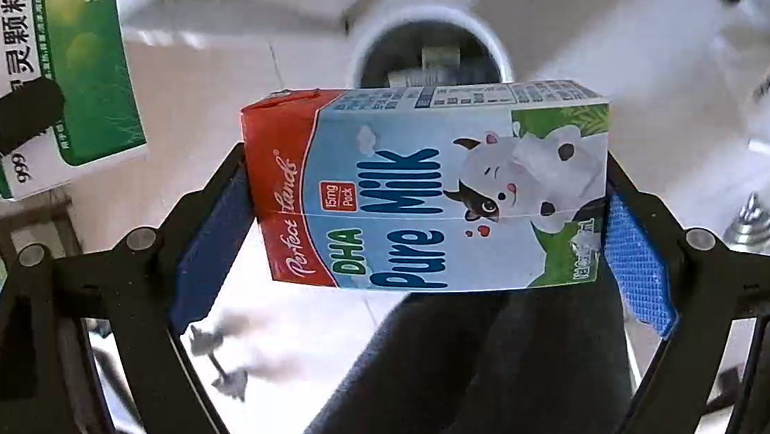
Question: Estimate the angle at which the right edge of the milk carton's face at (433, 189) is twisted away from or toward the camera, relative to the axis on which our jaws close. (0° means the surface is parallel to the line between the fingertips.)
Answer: Toward by 6°

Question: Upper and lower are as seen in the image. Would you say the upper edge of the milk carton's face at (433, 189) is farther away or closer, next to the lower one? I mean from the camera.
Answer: Closer

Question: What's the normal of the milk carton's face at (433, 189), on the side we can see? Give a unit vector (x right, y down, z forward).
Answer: (-0.18, 0.44, -0.88)

